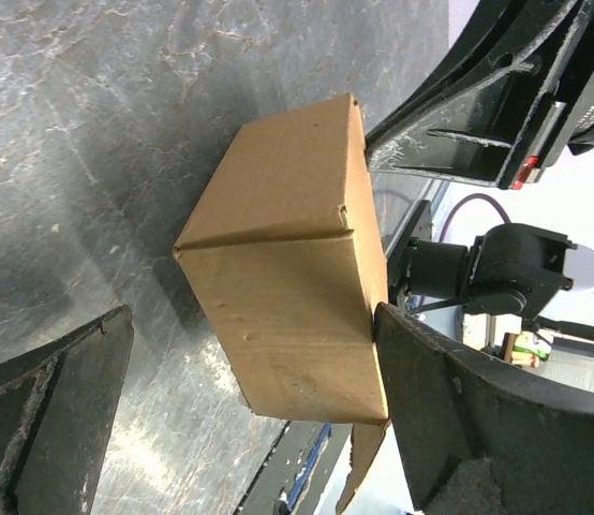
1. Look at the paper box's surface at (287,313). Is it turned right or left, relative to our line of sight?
left
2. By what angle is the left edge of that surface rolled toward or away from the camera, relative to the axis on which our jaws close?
away by 16°
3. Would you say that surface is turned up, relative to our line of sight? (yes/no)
no
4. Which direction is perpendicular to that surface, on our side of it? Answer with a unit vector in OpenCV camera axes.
[-0.20, 0.58, -0.79]
